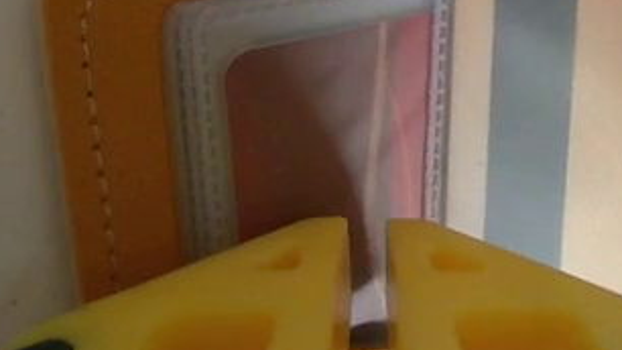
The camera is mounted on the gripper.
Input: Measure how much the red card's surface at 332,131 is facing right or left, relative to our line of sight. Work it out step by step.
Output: Normal (right, down, forward): [0.34, 0.39, -0.86]
Result: Right by 22°
